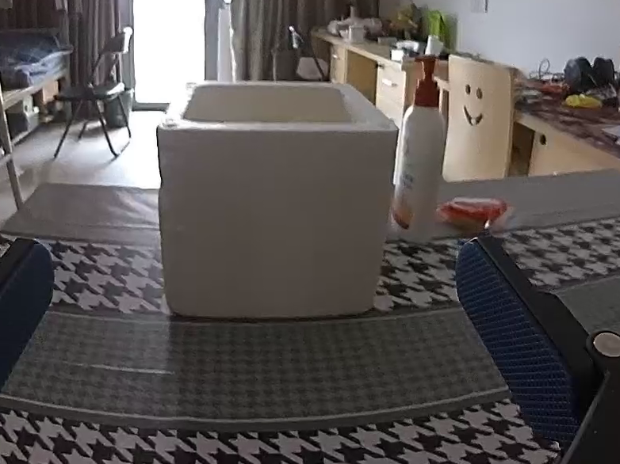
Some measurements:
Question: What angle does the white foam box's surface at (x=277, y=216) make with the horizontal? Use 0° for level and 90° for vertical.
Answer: 88°

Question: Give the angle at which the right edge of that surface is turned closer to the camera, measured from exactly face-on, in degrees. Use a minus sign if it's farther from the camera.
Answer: -5

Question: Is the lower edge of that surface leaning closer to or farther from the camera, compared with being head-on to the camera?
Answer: farther

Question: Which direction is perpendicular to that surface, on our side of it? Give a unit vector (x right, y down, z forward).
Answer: (0.14, 0.48, -0.87)

